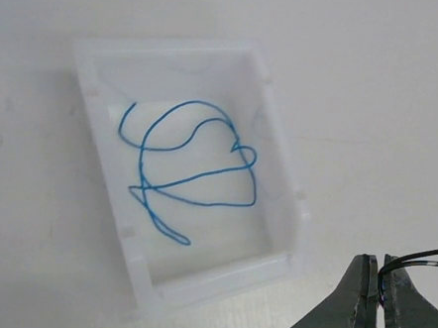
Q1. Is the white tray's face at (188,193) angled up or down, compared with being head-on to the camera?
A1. up

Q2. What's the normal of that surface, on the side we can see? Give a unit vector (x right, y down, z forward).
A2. (0.16, -0.30, -0.94)

